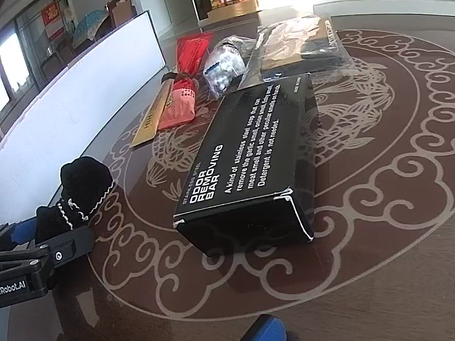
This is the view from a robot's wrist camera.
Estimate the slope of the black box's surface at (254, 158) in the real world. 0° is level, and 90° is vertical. 1 degree.
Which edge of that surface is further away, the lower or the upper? Upper.
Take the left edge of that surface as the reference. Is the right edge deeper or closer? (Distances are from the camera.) Closer.
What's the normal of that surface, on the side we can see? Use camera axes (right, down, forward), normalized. (-0.43, -0.71, -0.55)
